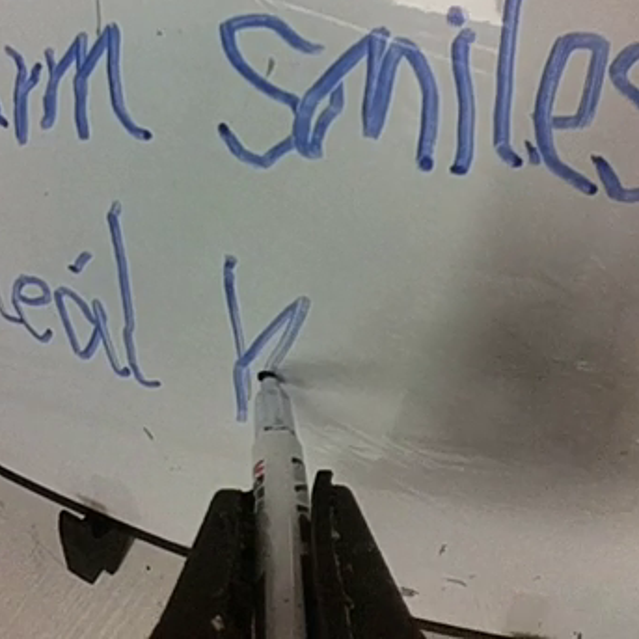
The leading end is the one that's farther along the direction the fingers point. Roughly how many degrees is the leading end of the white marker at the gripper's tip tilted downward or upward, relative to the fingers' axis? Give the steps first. Ends: upper (x=269, y=371); lower (x=289, y=638)
Axis, lower to upper (right, down, forward): x=-0.10, y=-0.23, z=0.97
Fingers: x=-0.06, y=-0.61, z=0.79
Result: down by 24 degrees
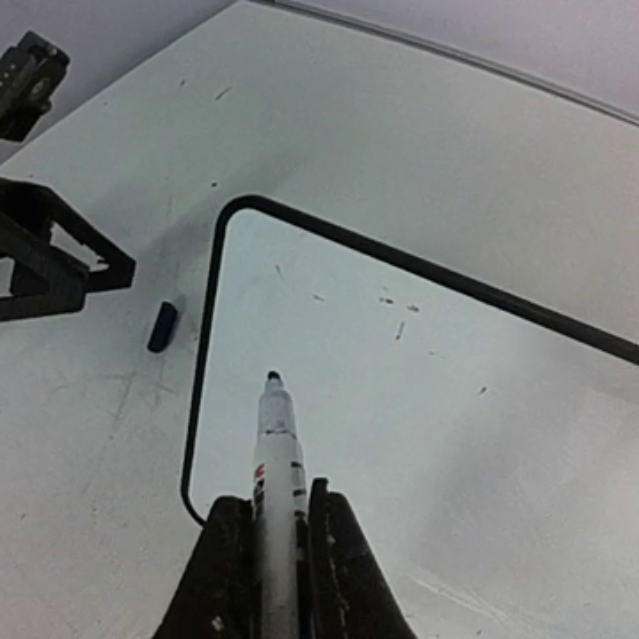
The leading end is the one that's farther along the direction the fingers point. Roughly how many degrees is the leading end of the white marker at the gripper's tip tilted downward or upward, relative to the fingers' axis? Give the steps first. Ends: upper (x=278, y=371); lower (x=280, y=638)
Axis, lower to upper (right, down, forward): x=-0.07, y=-0.37, z=0.93
Fingers: x=-0.06, y=-0.59, z=0.81
Result: down by 15 degrees
